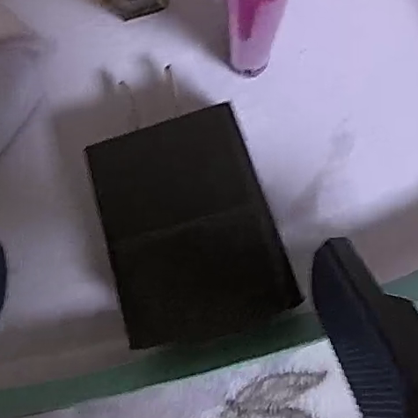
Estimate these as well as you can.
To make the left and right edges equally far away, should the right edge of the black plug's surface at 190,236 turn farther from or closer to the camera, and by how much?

Turn it farther from the camera by 6°

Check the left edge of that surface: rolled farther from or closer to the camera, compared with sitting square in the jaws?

Farther from the camera

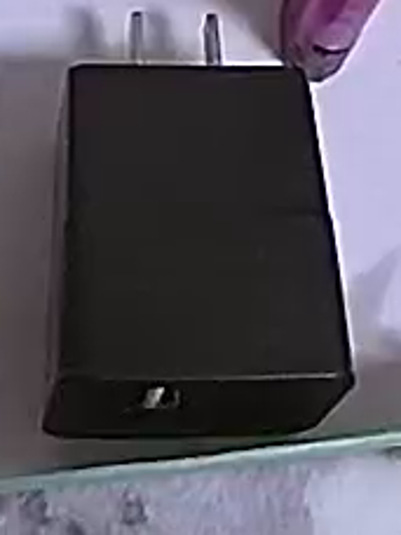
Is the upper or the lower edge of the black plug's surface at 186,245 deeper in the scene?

The upper edge

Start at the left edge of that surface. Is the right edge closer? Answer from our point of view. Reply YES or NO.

NO

